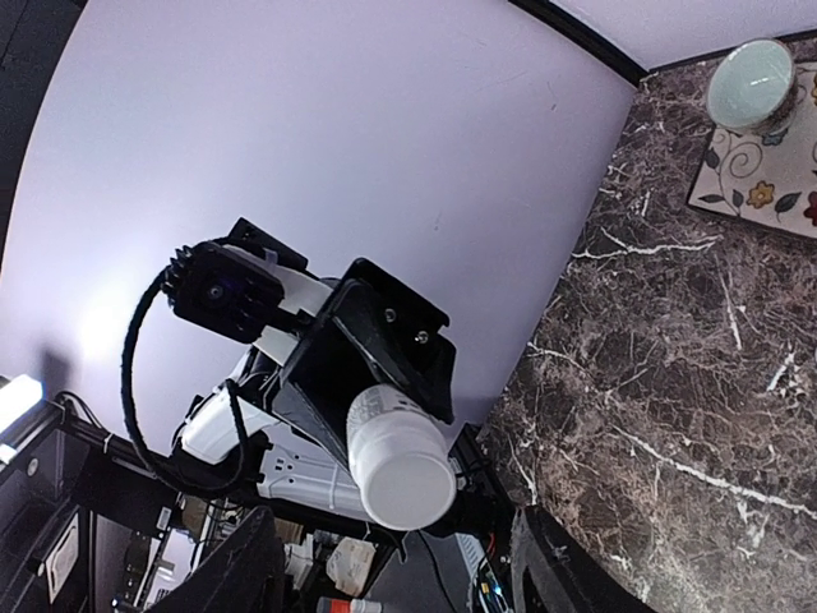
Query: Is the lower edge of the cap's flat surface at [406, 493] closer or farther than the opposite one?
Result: Farther
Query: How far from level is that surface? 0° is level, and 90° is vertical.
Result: 85 degrees
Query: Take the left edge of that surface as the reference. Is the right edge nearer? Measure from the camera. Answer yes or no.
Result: No
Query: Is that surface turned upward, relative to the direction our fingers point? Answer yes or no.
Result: Yes
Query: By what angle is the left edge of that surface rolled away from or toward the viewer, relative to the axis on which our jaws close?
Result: 7 degrees toward the viewer
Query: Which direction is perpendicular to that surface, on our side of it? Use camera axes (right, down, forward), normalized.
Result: (0.14, 0.12, -0.98)
